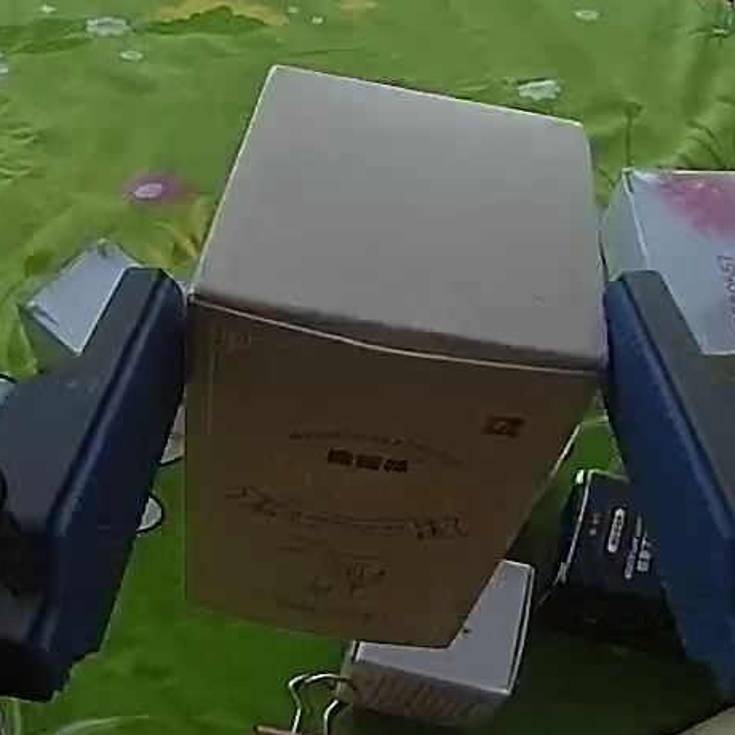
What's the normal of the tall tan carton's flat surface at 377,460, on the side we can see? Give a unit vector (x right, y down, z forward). (-0.10, 0.77, -0.63)
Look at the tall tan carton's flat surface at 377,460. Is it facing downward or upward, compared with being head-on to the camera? Down.
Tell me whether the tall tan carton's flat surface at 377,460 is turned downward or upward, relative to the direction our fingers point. Down.
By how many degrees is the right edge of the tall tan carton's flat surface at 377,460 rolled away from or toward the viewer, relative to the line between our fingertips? 5° toward.
